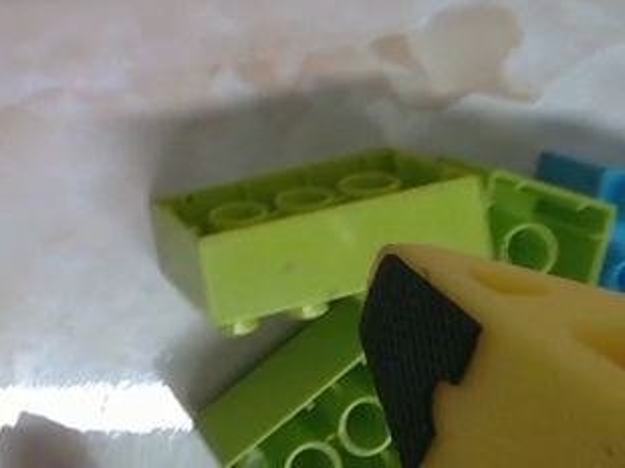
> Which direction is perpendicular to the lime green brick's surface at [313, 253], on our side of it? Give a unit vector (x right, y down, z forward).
(0.44, 0.25, -0.86)
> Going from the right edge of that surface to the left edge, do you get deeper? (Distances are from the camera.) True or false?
False.
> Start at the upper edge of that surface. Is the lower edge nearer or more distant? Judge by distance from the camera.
More distant.
